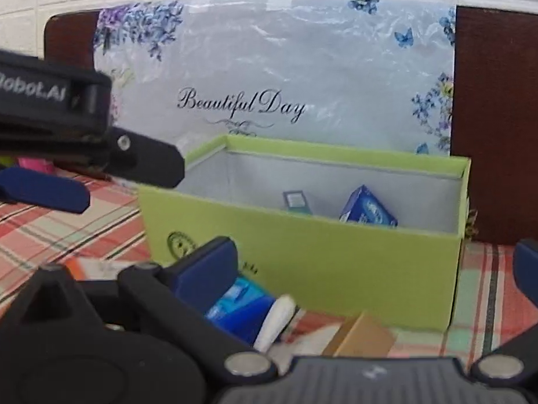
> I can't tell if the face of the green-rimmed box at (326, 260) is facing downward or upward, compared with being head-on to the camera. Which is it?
downward
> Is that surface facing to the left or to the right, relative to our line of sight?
to the left
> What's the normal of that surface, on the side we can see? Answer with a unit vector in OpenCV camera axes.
(-0.44, 0.44, -0.78)
